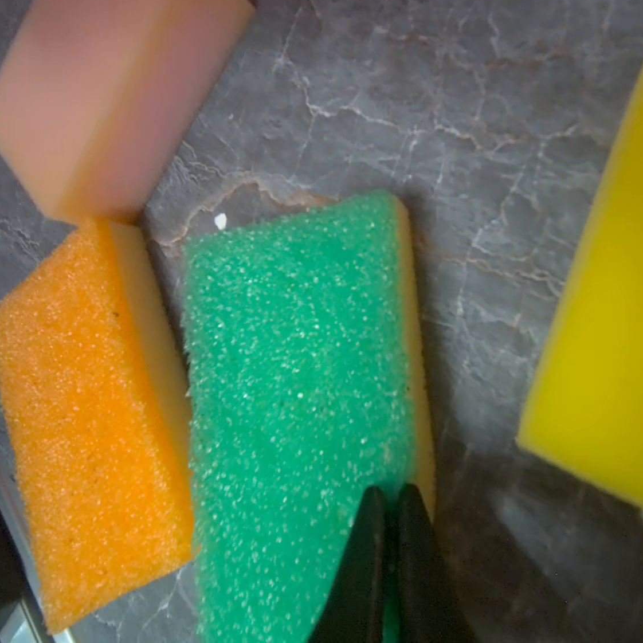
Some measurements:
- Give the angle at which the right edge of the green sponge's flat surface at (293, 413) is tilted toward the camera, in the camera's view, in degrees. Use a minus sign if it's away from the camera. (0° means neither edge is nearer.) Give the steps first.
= Normal (right, down, forward): (-0.45, -0.08, -0.89)
Result: 31
